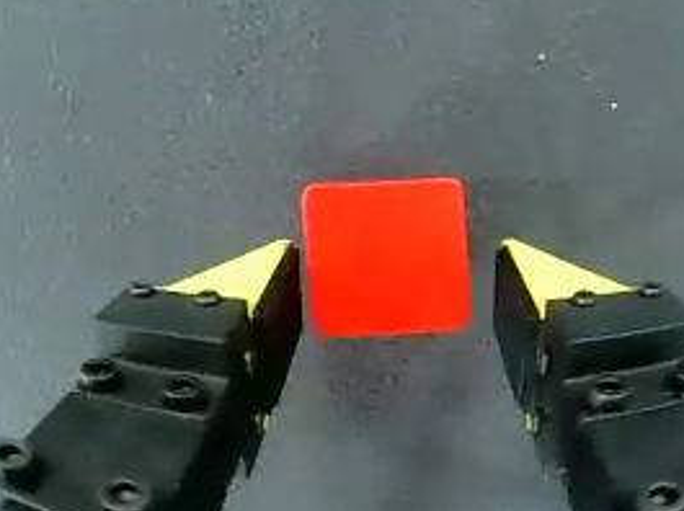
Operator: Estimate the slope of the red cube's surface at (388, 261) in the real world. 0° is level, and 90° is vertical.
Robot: 1°
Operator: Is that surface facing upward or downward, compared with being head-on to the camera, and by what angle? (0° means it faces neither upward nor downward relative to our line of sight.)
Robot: down by 9°
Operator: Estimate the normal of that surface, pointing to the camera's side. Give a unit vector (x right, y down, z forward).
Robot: (-0.06, 0.15, -0.99)
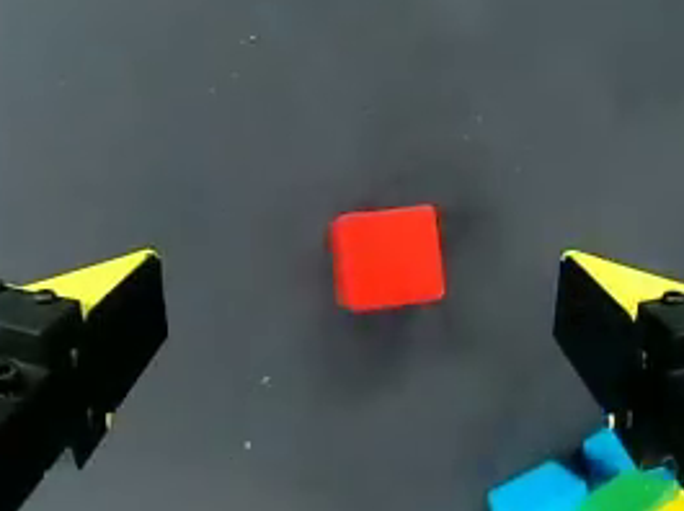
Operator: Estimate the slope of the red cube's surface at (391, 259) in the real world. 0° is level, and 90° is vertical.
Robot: 1°
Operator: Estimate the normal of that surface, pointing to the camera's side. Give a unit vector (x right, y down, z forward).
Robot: (0.09, 0.01, -1.00)
